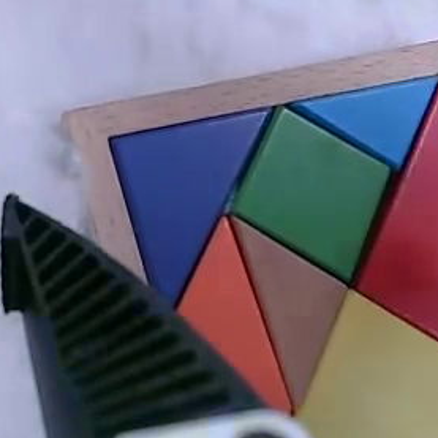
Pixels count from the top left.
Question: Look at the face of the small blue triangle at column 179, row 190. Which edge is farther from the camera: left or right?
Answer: the right edge

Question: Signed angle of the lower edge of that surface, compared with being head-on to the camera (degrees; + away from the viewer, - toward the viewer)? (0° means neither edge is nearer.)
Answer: -15

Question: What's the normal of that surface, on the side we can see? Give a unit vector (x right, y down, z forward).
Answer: (0.31, -0.21, -0.93)

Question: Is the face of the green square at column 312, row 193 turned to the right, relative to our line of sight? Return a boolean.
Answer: true

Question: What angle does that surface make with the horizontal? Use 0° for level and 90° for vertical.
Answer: 0°

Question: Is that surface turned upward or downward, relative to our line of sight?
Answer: upward

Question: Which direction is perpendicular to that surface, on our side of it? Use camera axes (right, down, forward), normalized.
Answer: (0.35, -0.19, -0.92)

